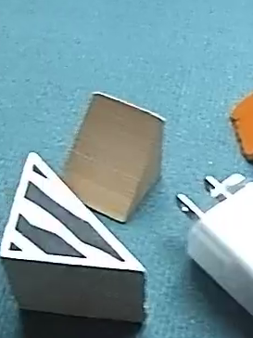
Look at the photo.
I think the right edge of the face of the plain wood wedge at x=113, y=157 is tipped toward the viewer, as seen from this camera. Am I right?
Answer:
yes
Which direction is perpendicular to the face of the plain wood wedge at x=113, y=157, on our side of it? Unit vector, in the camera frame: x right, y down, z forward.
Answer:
x=-0.37, y=-0.03, z=-0.93
